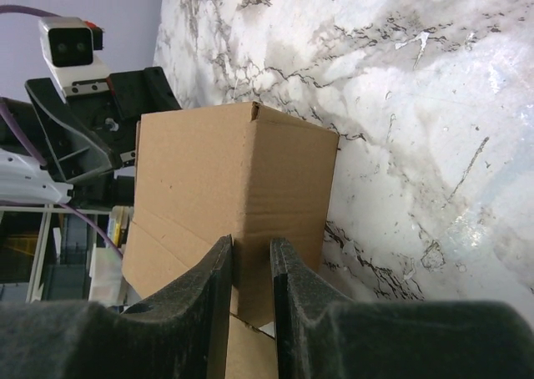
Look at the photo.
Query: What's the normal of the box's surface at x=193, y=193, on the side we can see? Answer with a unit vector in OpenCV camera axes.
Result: x=-0.80, y=-0.06, z=-0.60
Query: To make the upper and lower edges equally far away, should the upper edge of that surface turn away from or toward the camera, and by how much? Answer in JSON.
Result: {"turn": "toward", "degrees": 7}
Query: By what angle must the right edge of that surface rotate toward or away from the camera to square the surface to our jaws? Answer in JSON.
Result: {"turn": "away", "degrees": 54}
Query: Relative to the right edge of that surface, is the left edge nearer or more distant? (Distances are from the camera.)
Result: more distant
